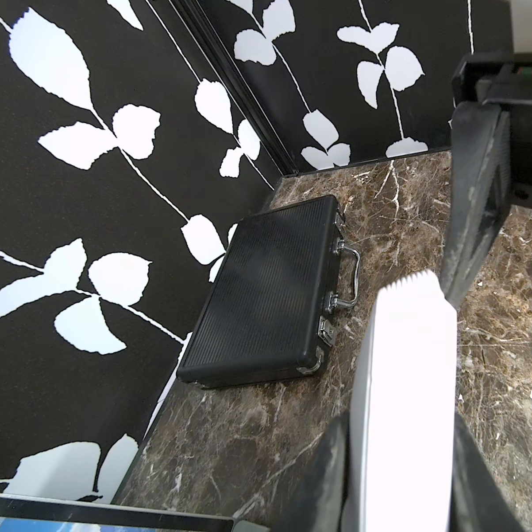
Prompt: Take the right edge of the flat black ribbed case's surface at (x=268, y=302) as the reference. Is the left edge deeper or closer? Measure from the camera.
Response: Deeper.

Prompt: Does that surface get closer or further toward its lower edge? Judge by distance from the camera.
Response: Closer.

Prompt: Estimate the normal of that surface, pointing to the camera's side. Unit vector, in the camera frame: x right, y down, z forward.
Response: [-0.55, -0.59, -0.59]

